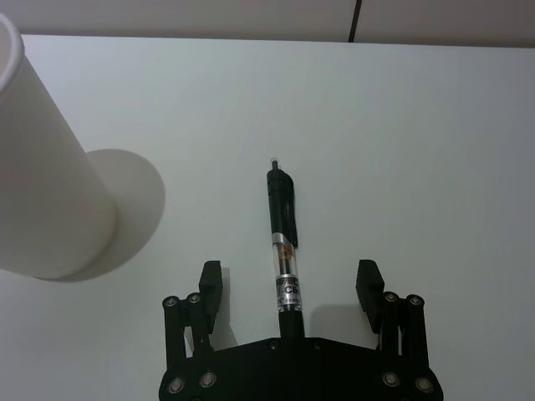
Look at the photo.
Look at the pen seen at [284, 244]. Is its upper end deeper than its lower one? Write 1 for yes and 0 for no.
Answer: 1
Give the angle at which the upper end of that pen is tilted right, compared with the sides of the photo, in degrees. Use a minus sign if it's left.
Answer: -4
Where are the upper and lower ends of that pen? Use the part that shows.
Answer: [278, 158] and [291, 337]
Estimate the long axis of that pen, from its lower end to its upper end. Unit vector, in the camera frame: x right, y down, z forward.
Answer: [-0.04, -0.87, 0.50]
